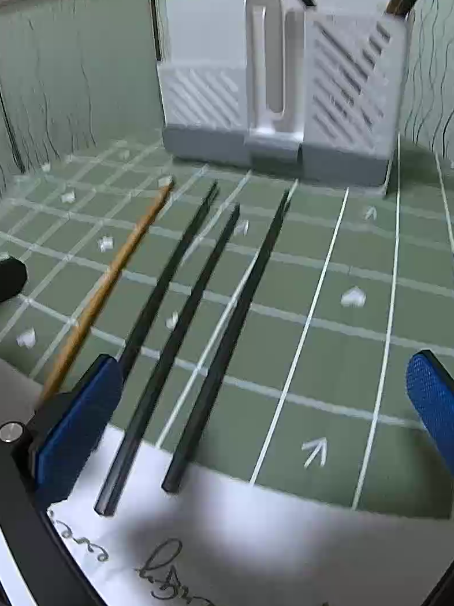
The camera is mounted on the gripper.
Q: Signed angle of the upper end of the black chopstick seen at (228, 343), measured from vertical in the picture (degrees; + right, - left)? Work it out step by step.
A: Ends: upper (289, 192); lower (168, 492)
Result: 22
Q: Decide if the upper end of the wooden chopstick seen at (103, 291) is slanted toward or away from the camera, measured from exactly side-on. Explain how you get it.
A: Ends: upper (173, 179); lower (43, 407)
Axis, lower to upper (right, down, forward): [0.23, -0.76, 0.60]
Result: away
